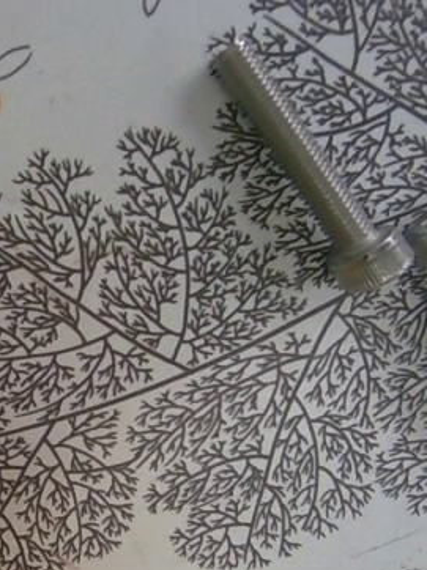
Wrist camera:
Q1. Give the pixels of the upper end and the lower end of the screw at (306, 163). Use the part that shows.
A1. (228, 45) and (384, 283)

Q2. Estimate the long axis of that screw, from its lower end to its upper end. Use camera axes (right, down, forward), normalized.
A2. x=-0.53, y=-0.81, z=-0.25

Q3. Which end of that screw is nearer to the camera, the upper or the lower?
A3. the upper end

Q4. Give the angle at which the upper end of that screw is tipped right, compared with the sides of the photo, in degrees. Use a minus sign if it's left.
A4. -33

